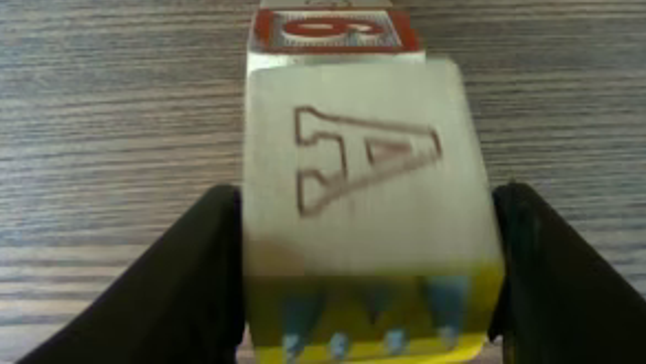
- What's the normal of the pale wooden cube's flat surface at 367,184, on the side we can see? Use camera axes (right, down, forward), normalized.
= (-0.02, -0.62, -0.79)
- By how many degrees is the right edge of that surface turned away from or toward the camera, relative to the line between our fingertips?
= 1 degree away from the camera
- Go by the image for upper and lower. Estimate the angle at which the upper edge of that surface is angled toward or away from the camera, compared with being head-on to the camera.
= 38 degrees away from the camera
